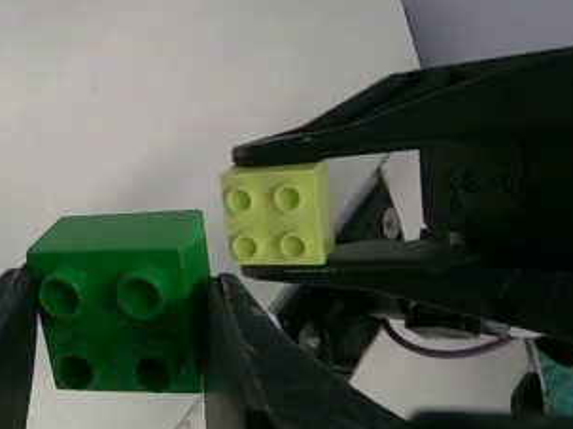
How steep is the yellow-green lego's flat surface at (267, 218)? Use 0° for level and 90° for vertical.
65 degrees
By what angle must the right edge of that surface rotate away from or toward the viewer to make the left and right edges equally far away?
turn it 10 degrees away from the viewer
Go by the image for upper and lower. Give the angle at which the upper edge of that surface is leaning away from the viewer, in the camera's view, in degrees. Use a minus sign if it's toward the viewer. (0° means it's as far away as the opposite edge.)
-15
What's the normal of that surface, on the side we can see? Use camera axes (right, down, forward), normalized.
x=-0.14, y=0.26, z=-0.96
